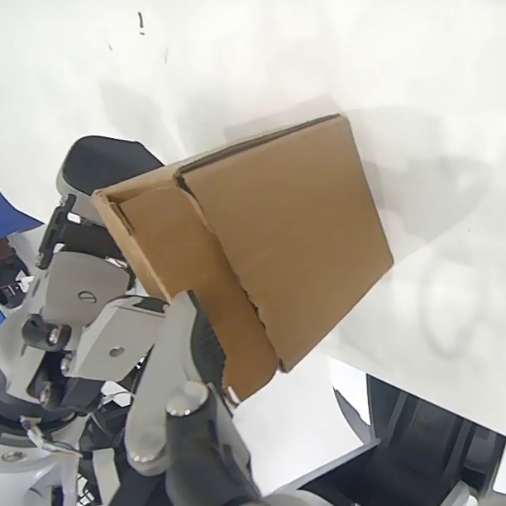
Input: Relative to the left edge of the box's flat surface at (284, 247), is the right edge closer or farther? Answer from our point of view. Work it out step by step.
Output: Normal (right, down, forward): [0.59, 0.06, -0.81]
Result: farther
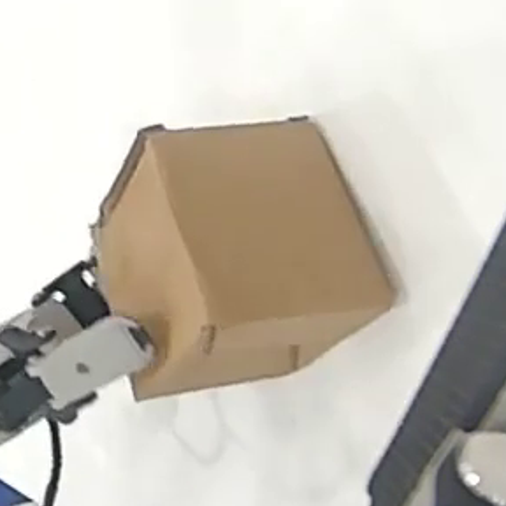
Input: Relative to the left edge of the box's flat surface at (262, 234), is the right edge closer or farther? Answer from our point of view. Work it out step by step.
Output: Normal (right, down, forward): [0.38, -0.39, -0.84]
Result: farther
